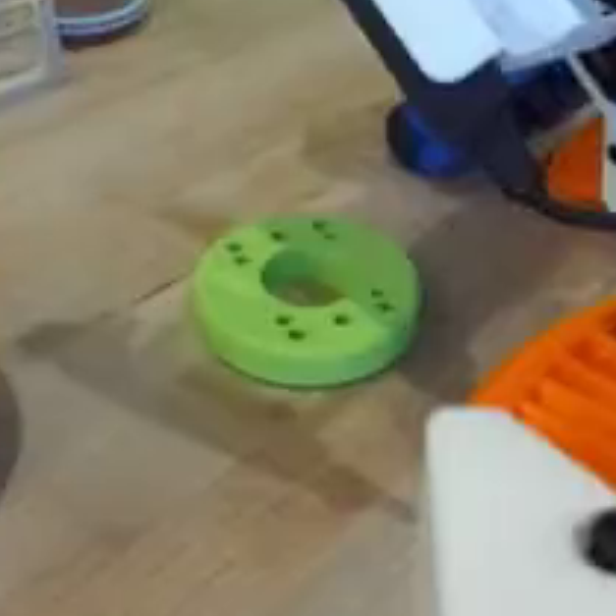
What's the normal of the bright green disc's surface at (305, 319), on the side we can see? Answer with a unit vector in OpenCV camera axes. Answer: [0.02, -0.75, -0.66]
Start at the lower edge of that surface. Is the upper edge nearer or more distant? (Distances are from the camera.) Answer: More distant
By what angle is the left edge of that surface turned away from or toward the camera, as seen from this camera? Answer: 2° toward
